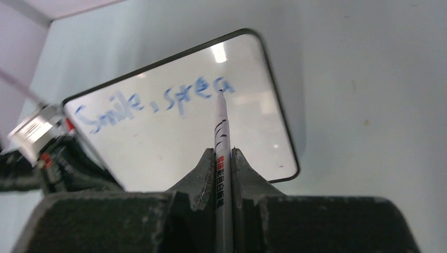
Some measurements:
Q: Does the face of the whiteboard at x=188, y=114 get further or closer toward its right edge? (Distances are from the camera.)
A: closer
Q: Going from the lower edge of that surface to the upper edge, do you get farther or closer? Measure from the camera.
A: closer
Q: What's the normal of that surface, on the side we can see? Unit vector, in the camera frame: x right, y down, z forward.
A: x=-0.21, y=0.40, z=-0.89
